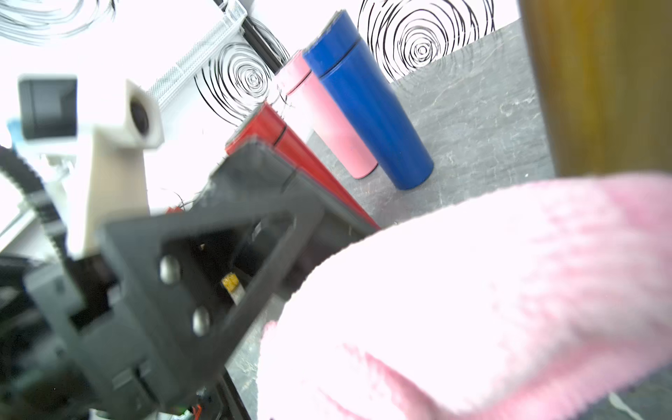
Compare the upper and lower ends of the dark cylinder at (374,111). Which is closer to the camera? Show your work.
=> Ends: upper (321,29); lower (420,184)
Axis, lower to upper (right, down, forward): [-0.62, -0.59, -0.52]
Result: The upper end
